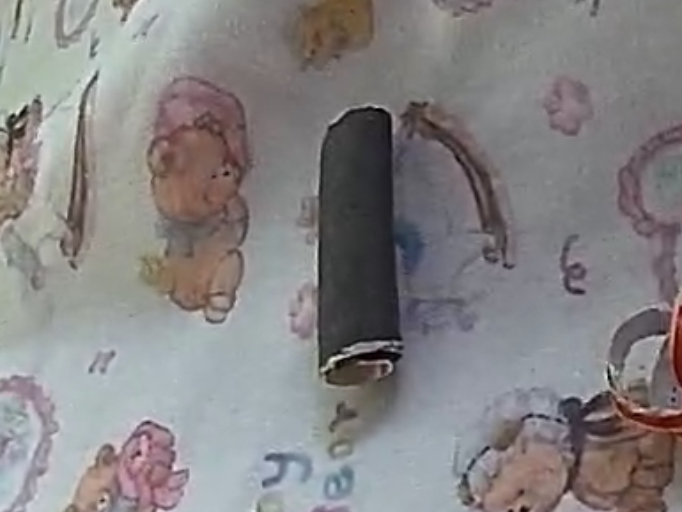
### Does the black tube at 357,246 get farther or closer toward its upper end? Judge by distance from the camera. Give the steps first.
Ends: upper 358,105; lower 362,386
Axis, lower to upper (right, down, forward): x=-0.03, y=-0.90, z=0.43
Result: Farther.

